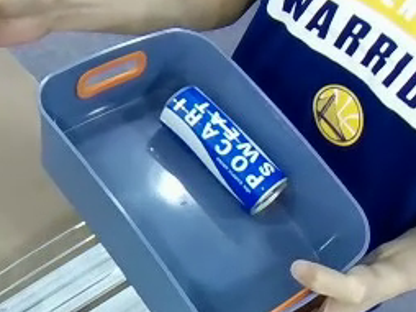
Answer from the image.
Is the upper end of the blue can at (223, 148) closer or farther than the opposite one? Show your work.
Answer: Ends: upper (172, 96); lower (272, 202)
Axis, lower to upper (right, down, forward): [-0.65, -0.71, 0.29]
Result: farther
